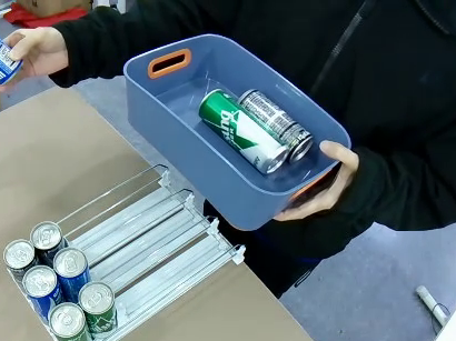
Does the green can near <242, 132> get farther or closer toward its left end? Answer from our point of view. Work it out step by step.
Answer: Ends: left <204, 97>; right <279, 167>
Axis, right to left (right, down, forward): (-0.66, -0.68, 0.33)
Result: Farther.
